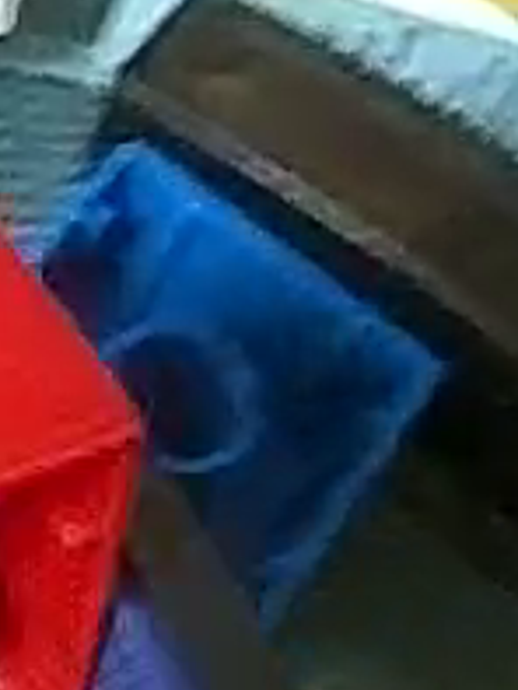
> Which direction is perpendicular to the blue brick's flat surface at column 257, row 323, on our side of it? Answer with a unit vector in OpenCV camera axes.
(0.25, -0.39, -0.89)
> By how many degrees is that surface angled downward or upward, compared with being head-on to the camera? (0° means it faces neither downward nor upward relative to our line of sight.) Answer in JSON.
{"direction": "up", "degrees": 24}
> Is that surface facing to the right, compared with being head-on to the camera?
yes
